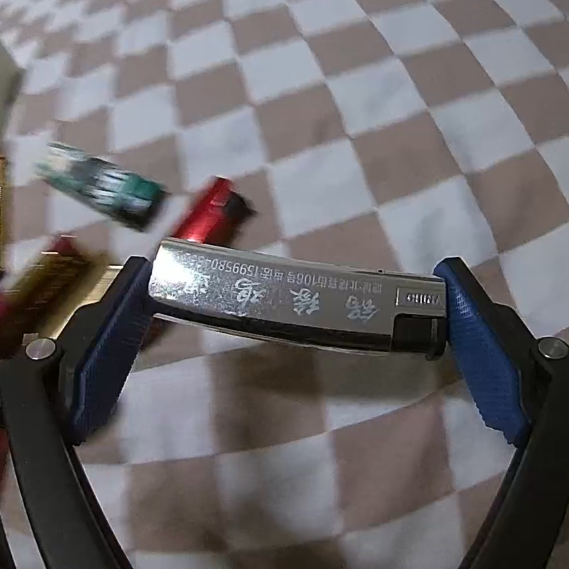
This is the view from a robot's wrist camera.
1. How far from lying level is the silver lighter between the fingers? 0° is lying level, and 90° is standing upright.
8 degrees
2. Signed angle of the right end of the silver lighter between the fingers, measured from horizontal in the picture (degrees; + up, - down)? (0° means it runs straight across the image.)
-9
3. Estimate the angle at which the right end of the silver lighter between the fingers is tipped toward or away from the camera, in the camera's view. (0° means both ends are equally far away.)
toward by 4 degrees
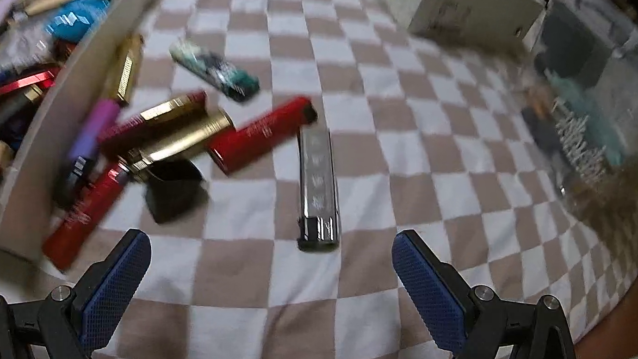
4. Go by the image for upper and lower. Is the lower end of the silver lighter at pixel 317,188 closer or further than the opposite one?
closer
